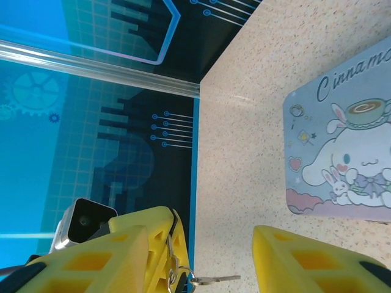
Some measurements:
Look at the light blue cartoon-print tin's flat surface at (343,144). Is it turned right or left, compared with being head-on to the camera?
left
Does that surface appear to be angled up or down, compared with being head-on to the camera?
up
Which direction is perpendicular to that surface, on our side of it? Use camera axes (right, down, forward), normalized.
(-0.94, -0.11, -0.33)
